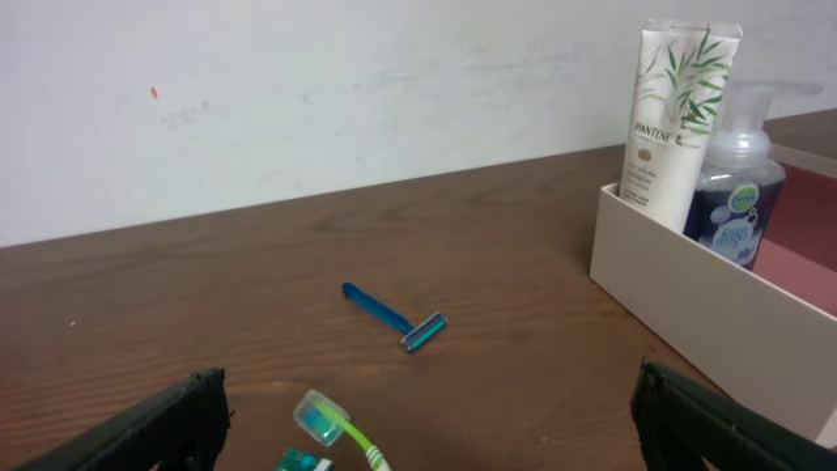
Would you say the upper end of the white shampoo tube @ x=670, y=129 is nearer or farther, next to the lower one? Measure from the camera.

nearer

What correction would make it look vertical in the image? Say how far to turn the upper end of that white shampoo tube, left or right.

turn it left by 13°

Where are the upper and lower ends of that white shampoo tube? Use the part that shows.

x=696, y=18 and x=648, y=227

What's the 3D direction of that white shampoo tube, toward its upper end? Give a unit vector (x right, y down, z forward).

[-0.04, -0.88, -0.46]

